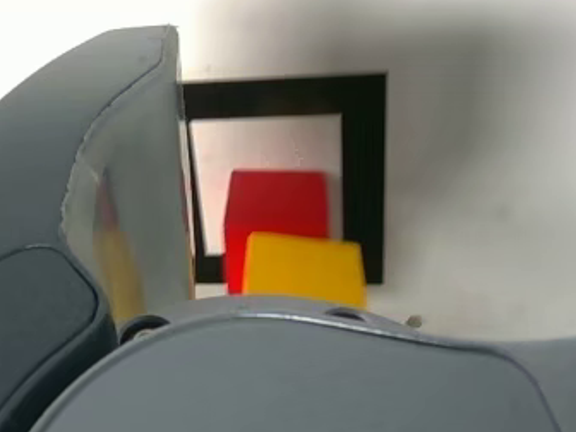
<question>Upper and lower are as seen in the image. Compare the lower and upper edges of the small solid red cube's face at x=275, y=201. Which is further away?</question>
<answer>upper</answer>
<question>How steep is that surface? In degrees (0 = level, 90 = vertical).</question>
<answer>88°</answer>
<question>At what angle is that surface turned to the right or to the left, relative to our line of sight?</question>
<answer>right by 2°</answer>
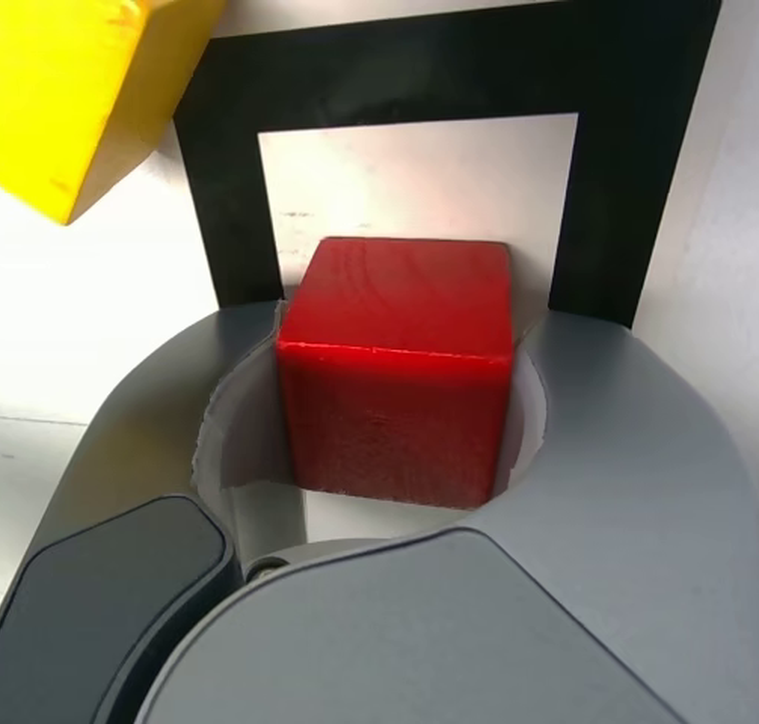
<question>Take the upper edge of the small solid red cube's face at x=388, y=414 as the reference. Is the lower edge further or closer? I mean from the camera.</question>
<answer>further</answer>
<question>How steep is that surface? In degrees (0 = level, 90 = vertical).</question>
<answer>4°</answer>
